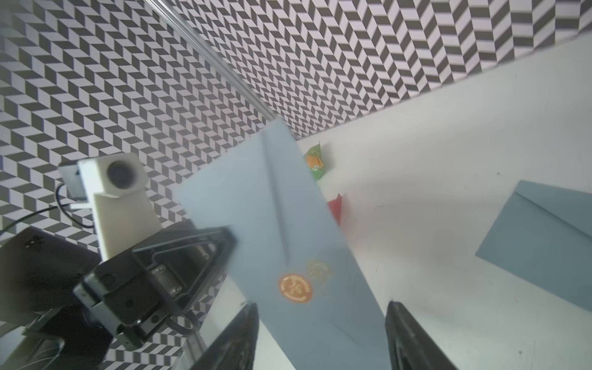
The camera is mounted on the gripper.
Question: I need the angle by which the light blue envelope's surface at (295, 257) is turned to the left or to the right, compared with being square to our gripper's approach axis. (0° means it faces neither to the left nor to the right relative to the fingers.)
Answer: 14 degrees to the left

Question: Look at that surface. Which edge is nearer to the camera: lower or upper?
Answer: the upper edge

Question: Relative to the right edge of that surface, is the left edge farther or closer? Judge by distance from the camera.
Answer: farther

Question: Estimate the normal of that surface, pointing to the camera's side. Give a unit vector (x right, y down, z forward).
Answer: [-0.31, 0.29, -0.91]

